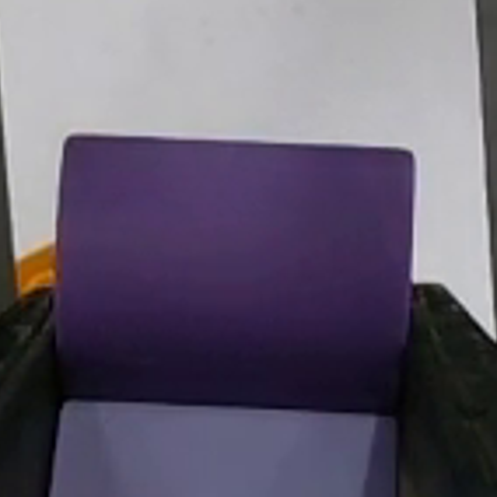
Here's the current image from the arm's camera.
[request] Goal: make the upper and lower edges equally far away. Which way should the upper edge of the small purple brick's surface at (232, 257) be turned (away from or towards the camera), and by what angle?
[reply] Turn it away from the camera by 2°
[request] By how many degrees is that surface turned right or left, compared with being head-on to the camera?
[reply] Left by 2°
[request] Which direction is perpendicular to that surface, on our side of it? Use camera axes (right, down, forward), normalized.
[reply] x=-0.02, y=0.03, z=-1.00
